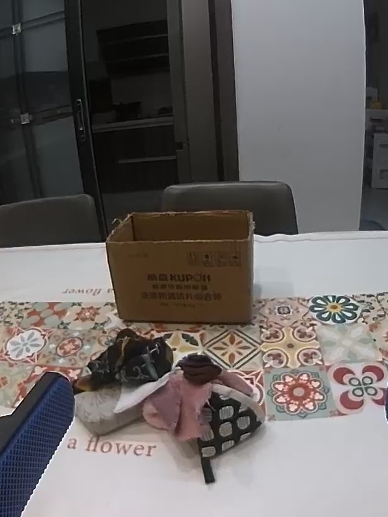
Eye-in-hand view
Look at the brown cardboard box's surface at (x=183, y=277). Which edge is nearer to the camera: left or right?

The right edge.

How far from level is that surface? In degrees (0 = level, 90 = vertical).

88 deg.

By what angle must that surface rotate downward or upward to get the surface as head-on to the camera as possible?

Turn it upward by 30 deg.

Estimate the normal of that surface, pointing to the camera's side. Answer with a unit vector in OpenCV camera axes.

[-0.17, 0.44, -0.88]

